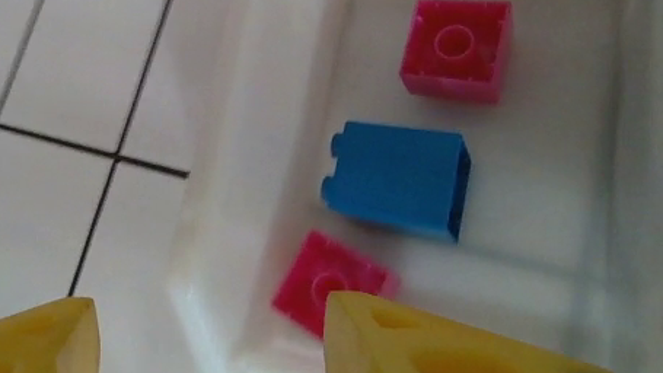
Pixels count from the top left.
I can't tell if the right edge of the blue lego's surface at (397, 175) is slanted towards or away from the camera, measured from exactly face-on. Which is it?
towards the camera
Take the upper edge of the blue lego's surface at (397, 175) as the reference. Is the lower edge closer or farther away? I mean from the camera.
closer
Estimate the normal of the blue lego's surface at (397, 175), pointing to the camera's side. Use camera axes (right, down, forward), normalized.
x=-0.30, y=-0.19, z=-0.94
